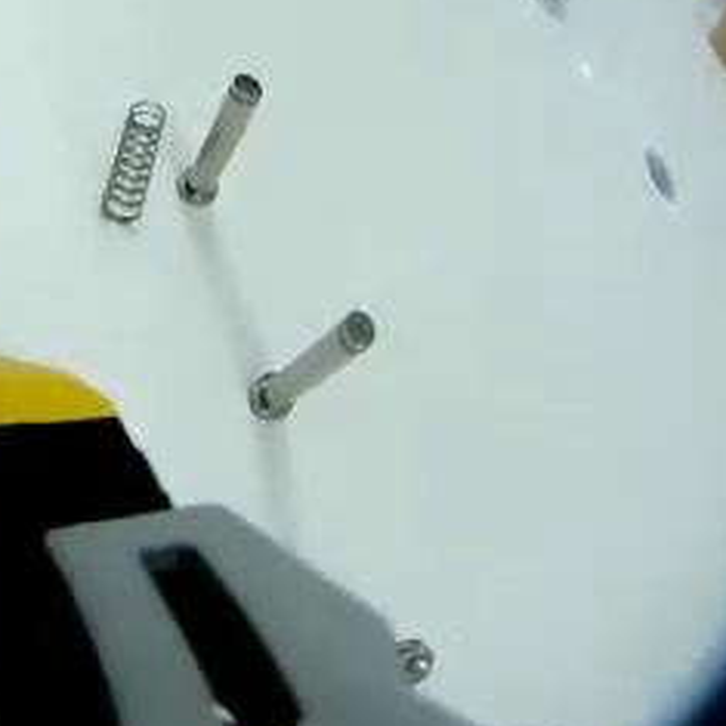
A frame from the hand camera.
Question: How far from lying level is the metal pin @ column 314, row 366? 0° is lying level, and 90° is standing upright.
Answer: 89°

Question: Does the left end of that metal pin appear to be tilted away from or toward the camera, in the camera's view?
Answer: away

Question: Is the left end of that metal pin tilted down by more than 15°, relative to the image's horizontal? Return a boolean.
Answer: true

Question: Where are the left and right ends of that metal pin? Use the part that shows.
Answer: column 253, row 409 and column 372, row 319

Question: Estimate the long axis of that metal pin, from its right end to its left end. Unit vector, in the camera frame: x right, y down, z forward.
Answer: (-0.54, 0.35, 0.76)

